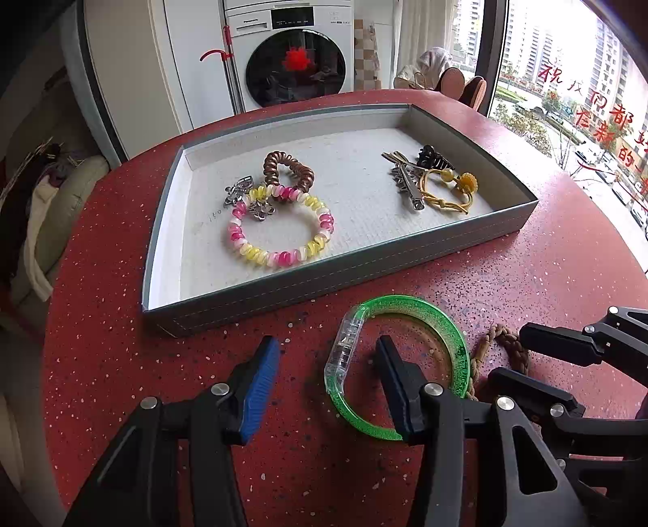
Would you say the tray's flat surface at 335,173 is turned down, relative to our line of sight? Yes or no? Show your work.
Normal (right, down, forward): [-0.05, -0.60, -0.80]
Result: no

